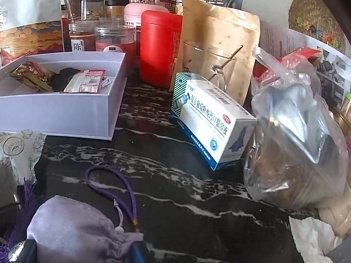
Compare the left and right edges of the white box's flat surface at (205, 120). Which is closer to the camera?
Right.
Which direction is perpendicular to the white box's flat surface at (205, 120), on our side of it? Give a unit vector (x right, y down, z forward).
(-0.85, 0.09, -0.52)
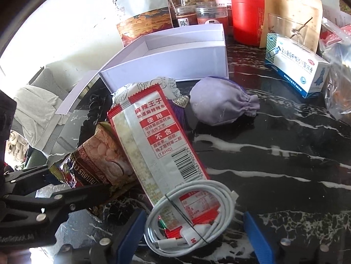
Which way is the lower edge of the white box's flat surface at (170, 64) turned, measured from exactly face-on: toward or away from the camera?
Away.
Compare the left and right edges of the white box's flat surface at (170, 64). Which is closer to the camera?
Right.
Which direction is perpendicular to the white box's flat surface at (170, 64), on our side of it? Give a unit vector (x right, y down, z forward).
(-0.19, 0.79, -0.58)
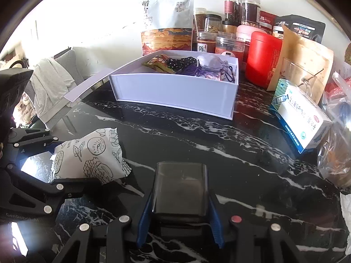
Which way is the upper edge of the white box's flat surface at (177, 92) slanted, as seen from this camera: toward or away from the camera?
Toward.
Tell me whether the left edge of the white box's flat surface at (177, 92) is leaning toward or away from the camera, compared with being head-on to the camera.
Away.
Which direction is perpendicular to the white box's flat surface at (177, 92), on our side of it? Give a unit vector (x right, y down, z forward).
(-0.37, 0.65, -0.67)
